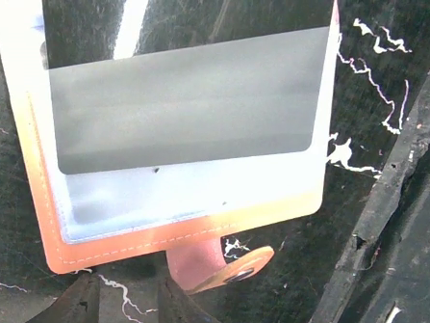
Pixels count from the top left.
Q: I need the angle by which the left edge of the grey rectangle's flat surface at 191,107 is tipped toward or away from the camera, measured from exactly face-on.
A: 23° toward
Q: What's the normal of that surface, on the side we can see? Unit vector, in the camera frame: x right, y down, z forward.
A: (0.43, 0.21, -0.88)
